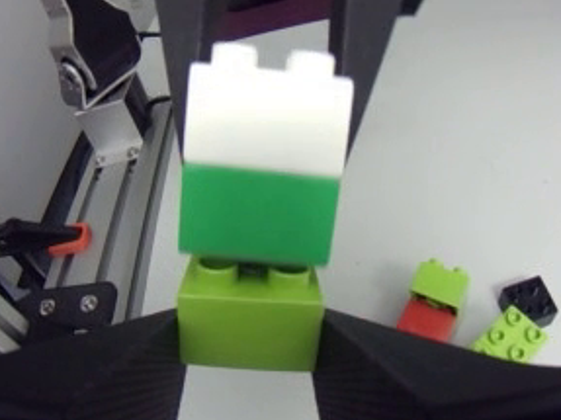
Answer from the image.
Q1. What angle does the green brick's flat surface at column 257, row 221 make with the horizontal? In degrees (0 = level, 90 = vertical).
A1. 60°

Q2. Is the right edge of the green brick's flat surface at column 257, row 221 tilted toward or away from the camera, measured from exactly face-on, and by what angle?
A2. 0°

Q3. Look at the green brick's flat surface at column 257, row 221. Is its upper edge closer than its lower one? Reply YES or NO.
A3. YES

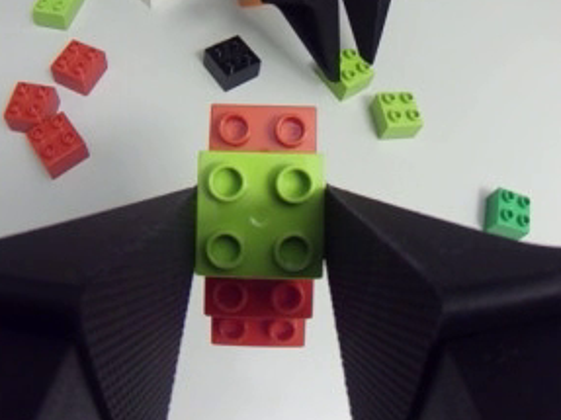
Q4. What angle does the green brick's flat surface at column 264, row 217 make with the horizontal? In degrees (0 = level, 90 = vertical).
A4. 29°

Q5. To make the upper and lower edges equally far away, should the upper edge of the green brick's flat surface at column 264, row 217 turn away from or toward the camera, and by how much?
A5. Turn it 6° away from the camera

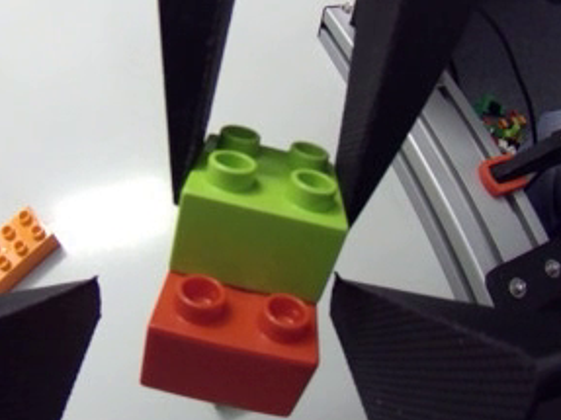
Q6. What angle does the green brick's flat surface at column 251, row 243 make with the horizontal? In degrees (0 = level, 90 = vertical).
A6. 58°

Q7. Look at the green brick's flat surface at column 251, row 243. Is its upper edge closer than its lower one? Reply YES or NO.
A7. YES

